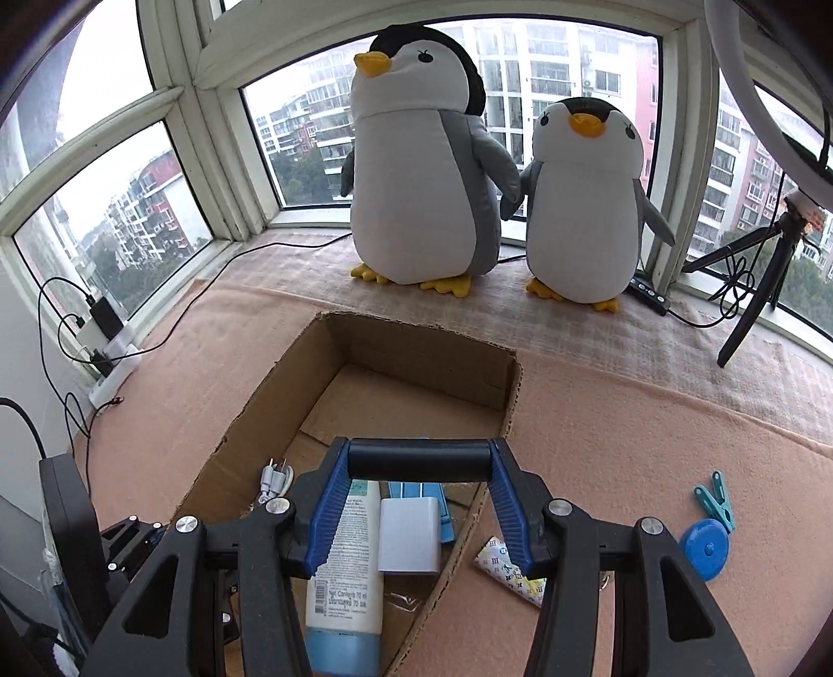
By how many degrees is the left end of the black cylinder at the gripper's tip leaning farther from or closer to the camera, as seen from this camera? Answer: farther by 1°
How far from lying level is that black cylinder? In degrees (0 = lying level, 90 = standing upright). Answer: 7°
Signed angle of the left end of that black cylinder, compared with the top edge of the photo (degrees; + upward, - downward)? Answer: 1
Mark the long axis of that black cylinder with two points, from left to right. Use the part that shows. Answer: (347, 458) and (491, 461)
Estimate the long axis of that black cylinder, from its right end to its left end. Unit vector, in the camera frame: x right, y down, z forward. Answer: x=-1.00, y=-0.02, z=0.03
